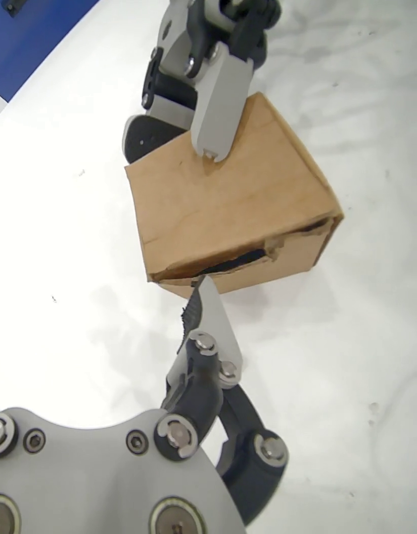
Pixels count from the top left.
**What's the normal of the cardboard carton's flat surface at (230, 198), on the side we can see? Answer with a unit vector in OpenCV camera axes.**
x=-0.23, y=-0.28, z=-0.93

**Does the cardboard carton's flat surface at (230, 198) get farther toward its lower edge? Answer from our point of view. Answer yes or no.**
no

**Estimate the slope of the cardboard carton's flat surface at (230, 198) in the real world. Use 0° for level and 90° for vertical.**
4 degrees

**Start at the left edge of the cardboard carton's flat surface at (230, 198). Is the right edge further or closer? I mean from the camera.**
closer

